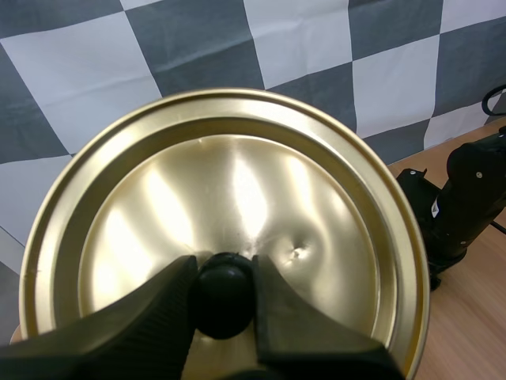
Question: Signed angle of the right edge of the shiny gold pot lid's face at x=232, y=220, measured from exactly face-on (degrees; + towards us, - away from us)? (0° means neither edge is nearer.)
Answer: 4

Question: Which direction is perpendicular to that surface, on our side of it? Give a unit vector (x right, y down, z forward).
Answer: [-0.01, -0.13, -0.99]

